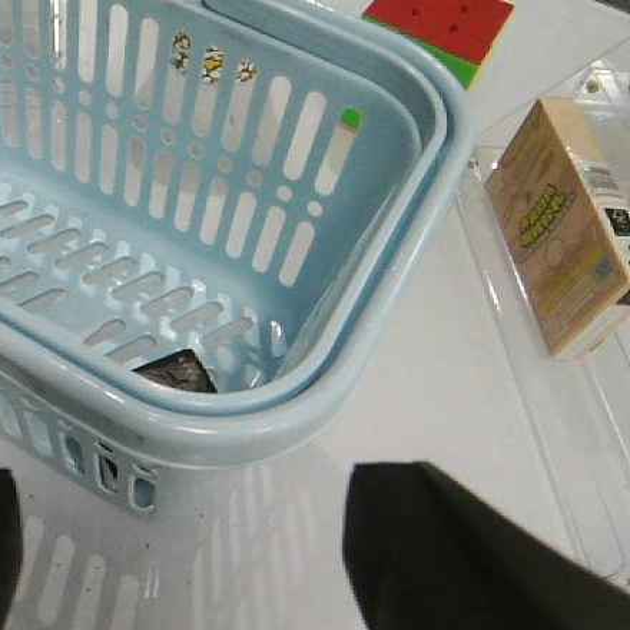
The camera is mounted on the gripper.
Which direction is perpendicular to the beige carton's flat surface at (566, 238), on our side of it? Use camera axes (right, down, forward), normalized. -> [-0.95, -0.03, -0.30]
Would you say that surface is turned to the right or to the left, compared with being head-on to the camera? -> left
